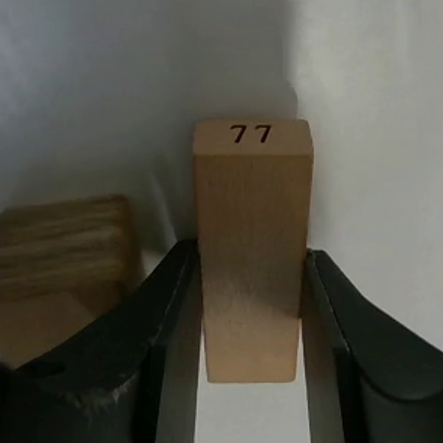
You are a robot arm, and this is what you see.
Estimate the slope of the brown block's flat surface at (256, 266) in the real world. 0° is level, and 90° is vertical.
8 deg.
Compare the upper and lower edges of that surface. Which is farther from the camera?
The lower edge.
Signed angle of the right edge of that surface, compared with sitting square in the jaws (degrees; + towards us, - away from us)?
-1
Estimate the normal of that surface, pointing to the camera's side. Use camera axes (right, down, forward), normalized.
[-0.03, 0.61, -0.79]
